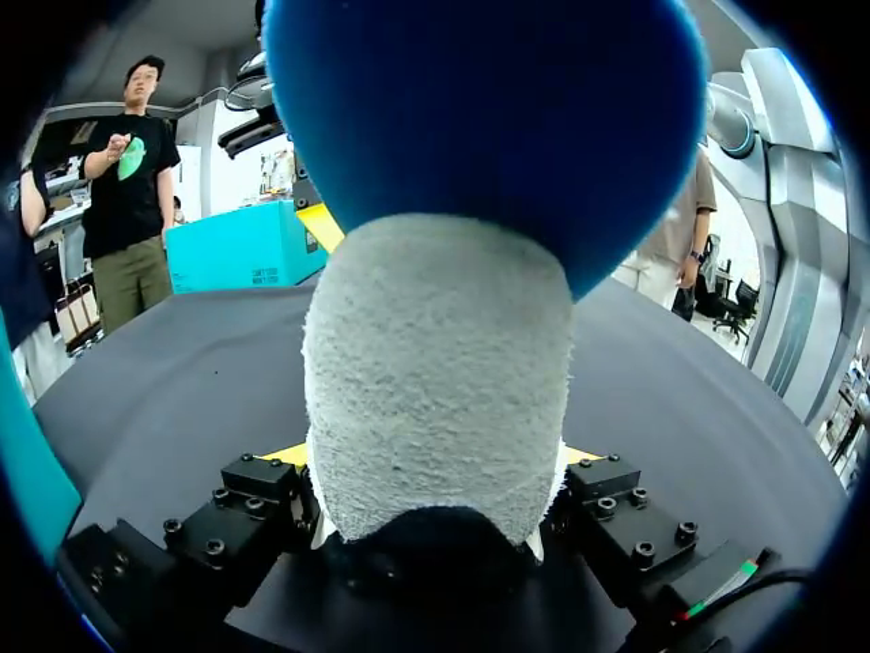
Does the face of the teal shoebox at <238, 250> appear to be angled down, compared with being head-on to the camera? Yes.
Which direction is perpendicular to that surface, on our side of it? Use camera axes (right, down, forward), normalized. (-0.01, 0.41, -0.91)
